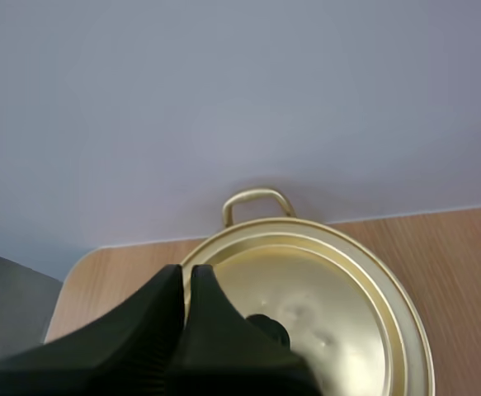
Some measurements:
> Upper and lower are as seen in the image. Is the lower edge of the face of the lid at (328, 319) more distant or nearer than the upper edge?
Nearer.
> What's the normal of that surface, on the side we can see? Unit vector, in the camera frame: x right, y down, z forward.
x=-0.26, y=-0.56, z=-0.79
